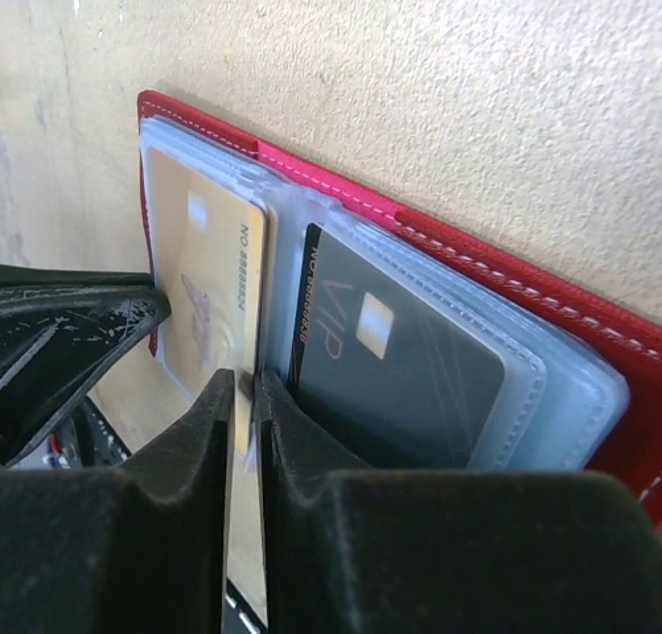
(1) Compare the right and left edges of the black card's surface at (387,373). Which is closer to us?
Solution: right
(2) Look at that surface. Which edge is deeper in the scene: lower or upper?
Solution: lower
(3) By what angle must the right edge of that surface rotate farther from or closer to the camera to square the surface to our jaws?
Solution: turn it farther from the camera by 57 deg
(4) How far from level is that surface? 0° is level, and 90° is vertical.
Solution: 4 deg
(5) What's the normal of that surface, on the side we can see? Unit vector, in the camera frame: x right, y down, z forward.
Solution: x=-0.76, y=0.28, z=-0.59
